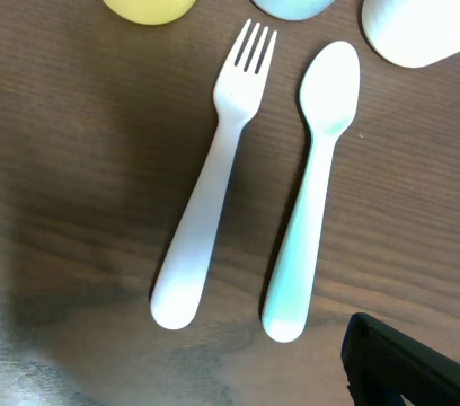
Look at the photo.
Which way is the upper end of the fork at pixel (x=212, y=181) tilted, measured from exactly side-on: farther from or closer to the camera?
farther

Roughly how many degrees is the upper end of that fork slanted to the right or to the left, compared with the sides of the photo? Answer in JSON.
{"direction": "right", "degrees": 17}

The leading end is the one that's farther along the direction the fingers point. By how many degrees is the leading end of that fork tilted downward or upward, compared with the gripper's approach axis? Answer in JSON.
{"direction": "up", "degrees": 51}

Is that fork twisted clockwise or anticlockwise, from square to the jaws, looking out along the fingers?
clockwise

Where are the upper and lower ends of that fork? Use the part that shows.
(x=261, y=22) and (x=167, y=328)

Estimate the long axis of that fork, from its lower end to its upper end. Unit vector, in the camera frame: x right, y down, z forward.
x=0.27, y=-0.93, z=0.27

